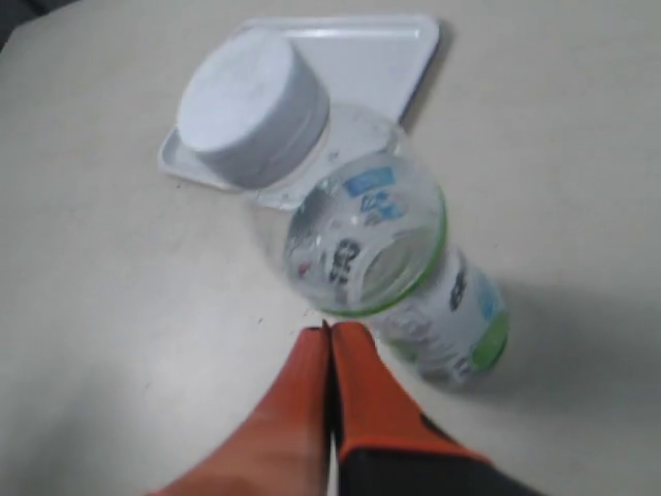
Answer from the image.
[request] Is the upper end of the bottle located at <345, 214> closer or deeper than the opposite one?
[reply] Closer
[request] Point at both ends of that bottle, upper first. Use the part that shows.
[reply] <208, 57> and <482, 372>
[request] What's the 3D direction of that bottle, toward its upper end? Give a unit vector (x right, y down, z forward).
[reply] (-0.50, -0.50, -0.71)
